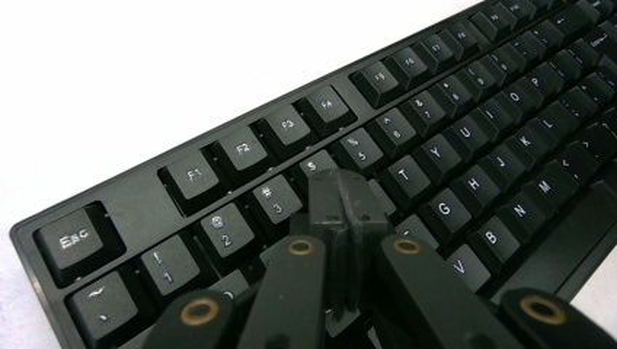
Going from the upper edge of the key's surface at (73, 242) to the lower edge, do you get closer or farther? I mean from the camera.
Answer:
Closer.
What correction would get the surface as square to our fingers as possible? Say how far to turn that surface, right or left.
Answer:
Turn it 14 deg left.
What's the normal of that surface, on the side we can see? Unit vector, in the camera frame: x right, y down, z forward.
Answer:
x=0.19, y=-0.38, z=-0.91
